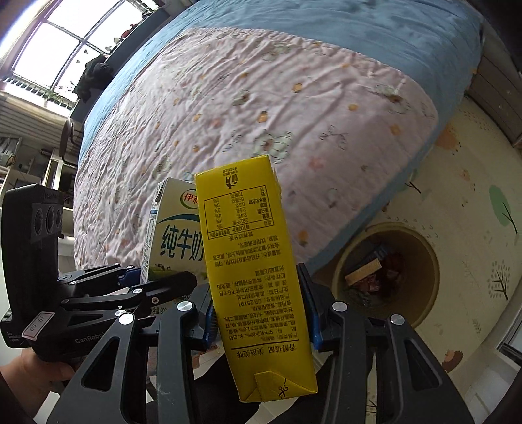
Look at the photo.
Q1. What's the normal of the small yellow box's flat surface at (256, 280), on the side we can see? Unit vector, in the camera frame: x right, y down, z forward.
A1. [-0.08, -0.25, -0.96]

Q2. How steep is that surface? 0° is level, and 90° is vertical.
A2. 20 deg

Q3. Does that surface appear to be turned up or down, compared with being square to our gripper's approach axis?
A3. Up

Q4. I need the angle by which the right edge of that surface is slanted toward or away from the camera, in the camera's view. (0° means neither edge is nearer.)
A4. 6 deg toward the camera

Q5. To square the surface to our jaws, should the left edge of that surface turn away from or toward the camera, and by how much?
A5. Turn it 5 deg toward the camera

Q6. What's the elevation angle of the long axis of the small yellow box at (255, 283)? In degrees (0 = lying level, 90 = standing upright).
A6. 2 deg

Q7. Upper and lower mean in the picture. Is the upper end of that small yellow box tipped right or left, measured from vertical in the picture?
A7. Left

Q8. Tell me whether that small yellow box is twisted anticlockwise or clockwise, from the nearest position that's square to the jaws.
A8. Anticlockwise

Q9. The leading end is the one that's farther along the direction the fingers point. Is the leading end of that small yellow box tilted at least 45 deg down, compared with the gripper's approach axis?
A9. No

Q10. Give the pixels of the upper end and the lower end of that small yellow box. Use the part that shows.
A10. (231, 161) and (283, 401)

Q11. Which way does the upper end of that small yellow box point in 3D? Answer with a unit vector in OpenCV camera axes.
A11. [-0.21, -0.94, 0.26]

